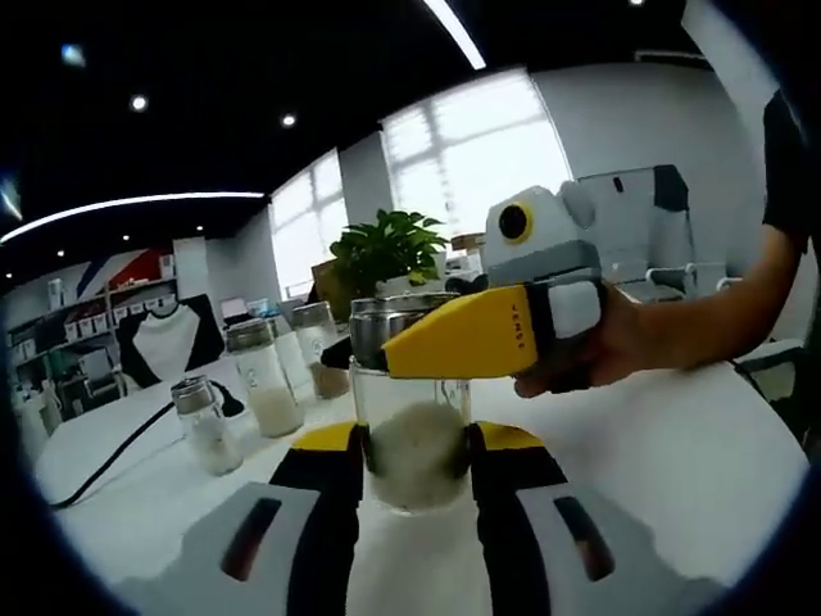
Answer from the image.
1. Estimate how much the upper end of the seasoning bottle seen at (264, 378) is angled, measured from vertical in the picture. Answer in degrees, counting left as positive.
22
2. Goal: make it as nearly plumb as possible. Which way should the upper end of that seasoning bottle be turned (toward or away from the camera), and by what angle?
Turn it 1 deg away from the camera.
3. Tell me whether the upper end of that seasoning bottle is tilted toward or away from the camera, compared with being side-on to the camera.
Toward.
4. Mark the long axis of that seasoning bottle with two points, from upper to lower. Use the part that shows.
(244, 321) and (289, 432)
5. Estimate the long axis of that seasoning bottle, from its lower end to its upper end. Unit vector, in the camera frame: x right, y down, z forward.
[-0.24, -0.96, -0.17]
